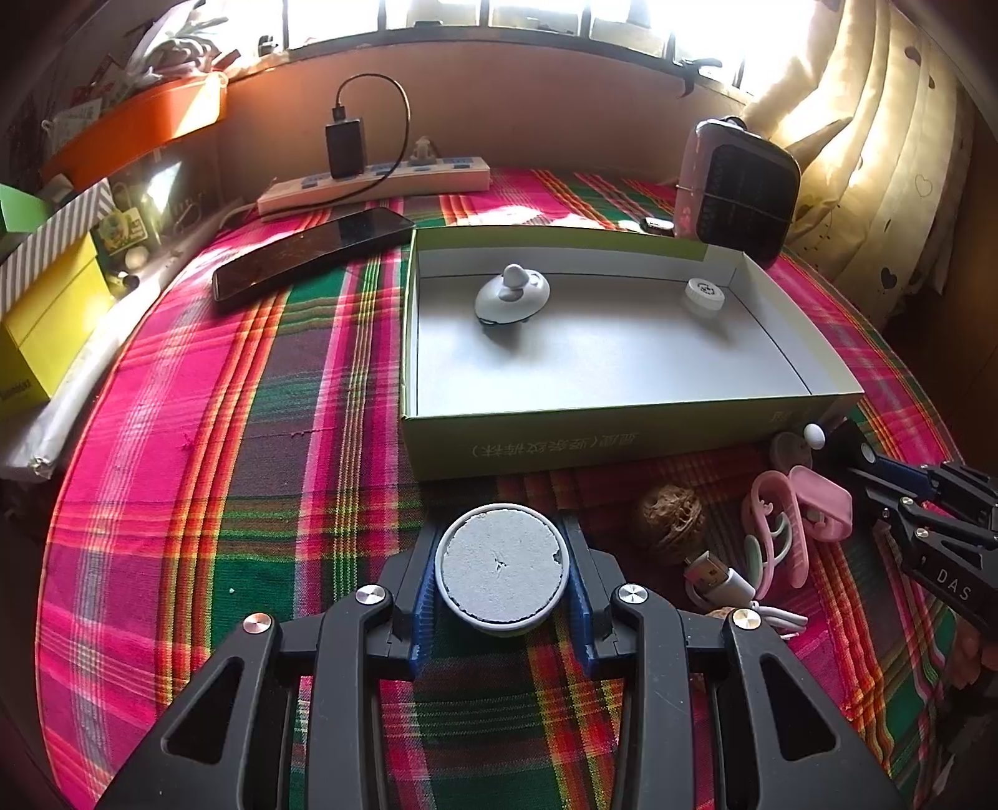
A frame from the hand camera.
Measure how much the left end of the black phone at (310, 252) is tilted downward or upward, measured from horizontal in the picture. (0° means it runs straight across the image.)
22° down
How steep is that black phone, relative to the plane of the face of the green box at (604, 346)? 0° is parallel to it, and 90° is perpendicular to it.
1°
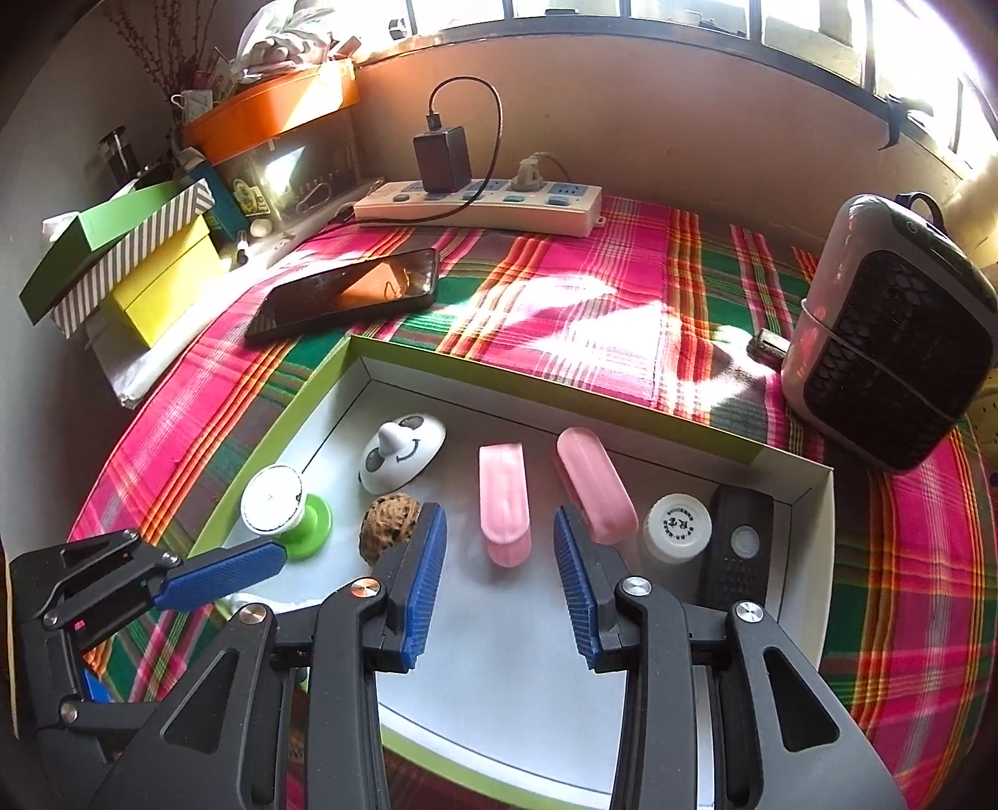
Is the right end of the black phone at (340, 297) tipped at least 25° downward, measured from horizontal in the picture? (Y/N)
N
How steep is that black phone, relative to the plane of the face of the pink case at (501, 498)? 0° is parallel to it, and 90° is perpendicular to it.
1°
